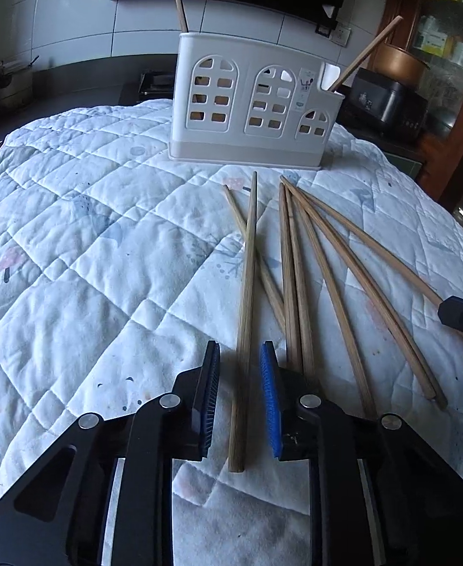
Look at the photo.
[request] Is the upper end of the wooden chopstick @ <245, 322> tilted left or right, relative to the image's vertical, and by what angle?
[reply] right by 4 deg
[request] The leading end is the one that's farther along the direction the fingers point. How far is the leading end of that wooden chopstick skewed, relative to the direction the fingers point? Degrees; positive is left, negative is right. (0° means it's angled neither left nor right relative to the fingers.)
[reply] -5
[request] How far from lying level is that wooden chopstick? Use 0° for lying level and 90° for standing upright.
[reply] 1 deg
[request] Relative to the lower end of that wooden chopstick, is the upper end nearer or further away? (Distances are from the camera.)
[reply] further away
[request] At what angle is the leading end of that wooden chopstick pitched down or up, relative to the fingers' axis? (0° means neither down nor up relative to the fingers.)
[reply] up by 34 deg
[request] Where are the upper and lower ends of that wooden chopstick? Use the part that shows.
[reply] <254, 171> and <235, 472>
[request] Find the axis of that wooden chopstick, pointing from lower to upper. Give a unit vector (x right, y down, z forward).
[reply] x=0.09, y=-0.76, z=0.64
